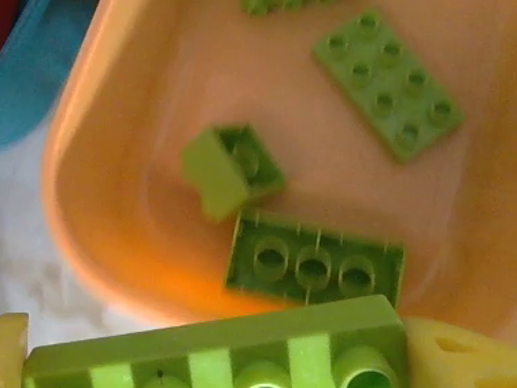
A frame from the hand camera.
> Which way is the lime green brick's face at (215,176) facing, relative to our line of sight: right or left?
Left.
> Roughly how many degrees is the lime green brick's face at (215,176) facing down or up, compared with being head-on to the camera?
0 degrees.
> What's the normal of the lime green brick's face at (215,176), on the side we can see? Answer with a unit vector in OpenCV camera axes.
(-0.35, 0.04, -0.94)
